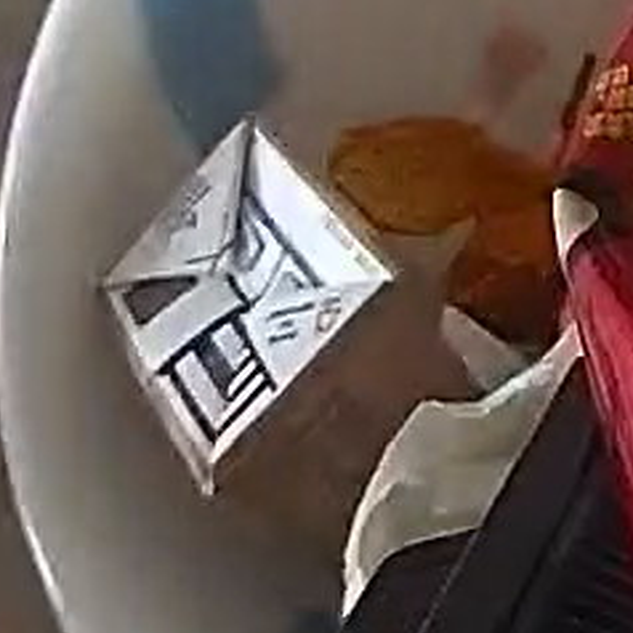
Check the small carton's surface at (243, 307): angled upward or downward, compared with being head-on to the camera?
Upward
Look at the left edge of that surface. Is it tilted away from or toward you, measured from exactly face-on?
Away from me
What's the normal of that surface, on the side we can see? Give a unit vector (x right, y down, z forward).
x=-0.62, y=-0.49, z=-0.61
